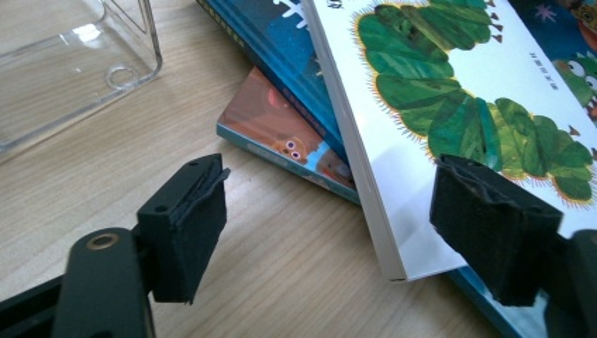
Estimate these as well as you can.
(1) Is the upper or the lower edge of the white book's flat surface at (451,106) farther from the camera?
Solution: the upper edge
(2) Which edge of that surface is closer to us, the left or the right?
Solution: the left edge
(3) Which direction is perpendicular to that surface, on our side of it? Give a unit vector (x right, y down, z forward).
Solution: x=0.20, y=-0.41, z=-0.89
